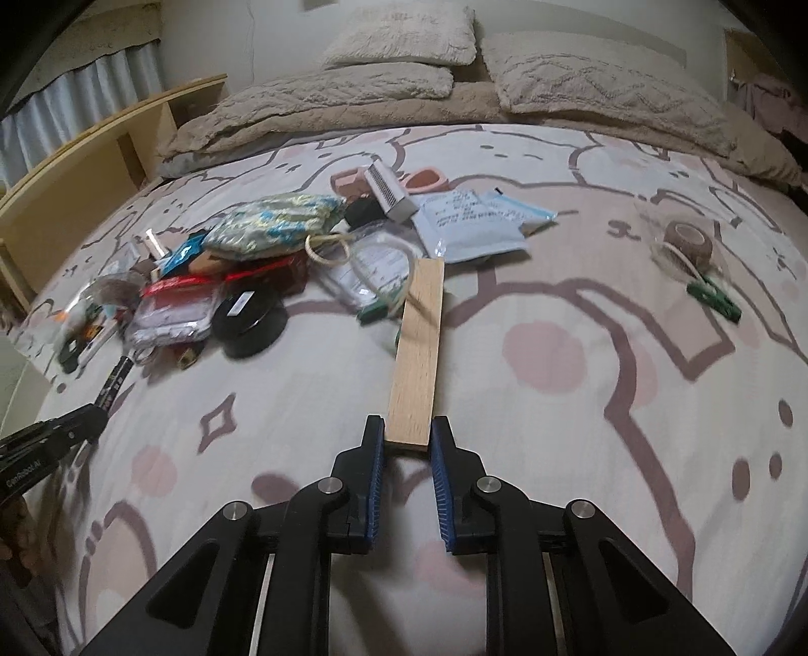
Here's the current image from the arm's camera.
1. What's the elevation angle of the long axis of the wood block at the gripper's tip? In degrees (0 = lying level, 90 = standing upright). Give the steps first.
Ends: upper 431,257; lower 404,448
Axis, lower to upper (right, down, forward): x=0.15, y=-0.82, z=0.55
Up: x=-0.14, y=-0.70, z=-0.71
Result: 9 degrees
